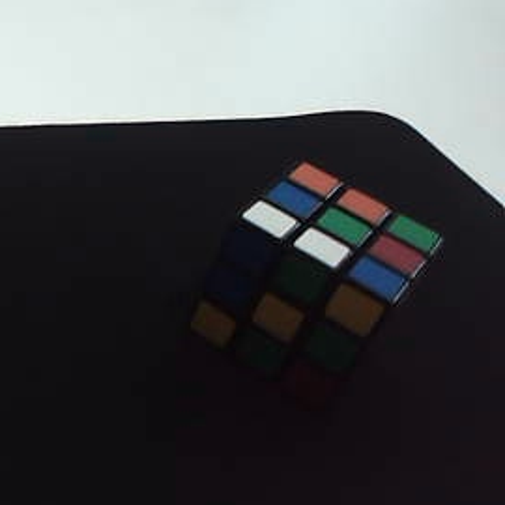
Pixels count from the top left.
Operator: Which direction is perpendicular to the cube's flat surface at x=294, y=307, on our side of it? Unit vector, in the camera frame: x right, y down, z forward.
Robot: x=-0.40, y=0.41, z=-0.82
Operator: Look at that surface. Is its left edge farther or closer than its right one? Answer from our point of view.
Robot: Farther.
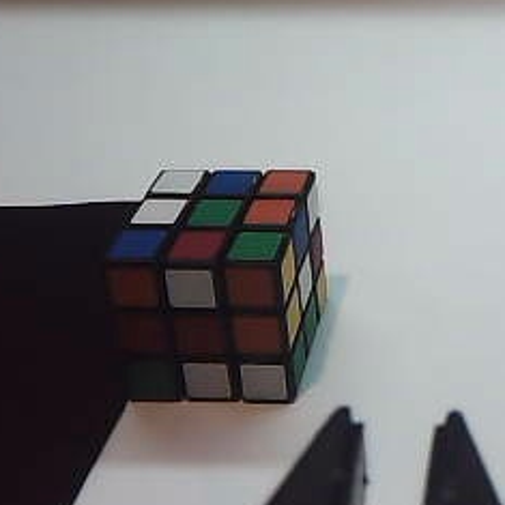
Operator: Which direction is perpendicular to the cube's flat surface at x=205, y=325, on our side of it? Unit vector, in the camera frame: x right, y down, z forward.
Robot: x=-0.23, y=0.59, z=-0.78
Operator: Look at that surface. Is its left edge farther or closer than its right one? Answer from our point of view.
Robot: Farther.
